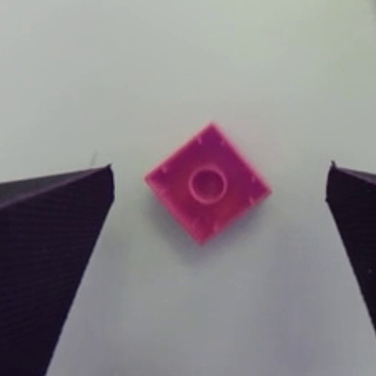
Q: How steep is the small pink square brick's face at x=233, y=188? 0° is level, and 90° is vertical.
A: 2°
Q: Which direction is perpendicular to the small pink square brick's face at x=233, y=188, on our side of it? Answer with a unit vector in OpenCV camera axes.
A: [-0.14, 0.13, -0.98]
